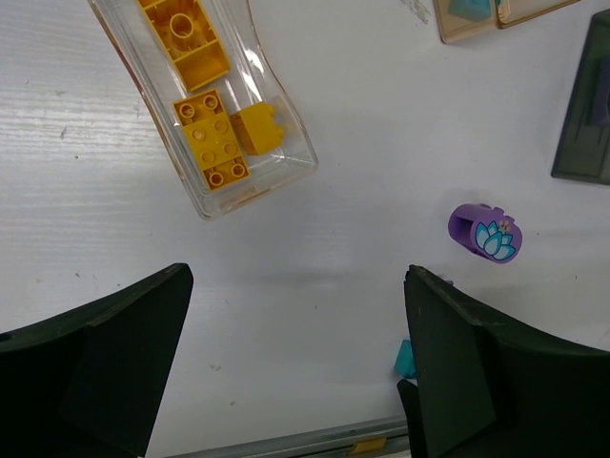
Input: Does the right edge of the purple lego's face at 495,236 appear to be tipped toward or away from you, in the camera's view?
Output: away
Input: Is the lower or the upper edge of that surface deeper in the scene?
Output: lower
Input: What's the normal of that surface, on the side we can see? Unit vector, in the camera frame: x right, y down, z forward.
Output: [0.28, 0.21, -0.94]
